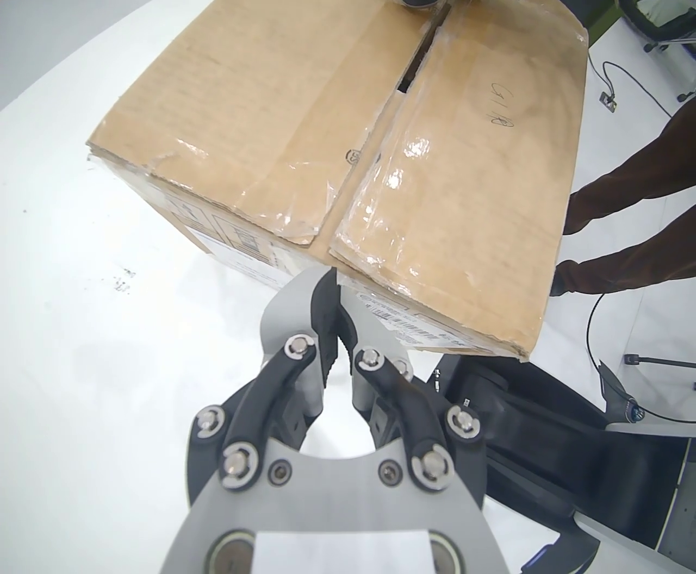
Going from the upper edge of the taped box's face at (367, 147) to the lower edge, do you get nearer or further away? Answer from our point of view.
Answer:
Nearer.
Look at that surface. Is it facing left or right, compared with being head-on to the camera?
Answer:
Right.
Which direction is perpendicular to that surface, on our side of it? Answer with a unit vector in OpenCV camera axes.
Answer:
[0.19, -0.14, -0.97]
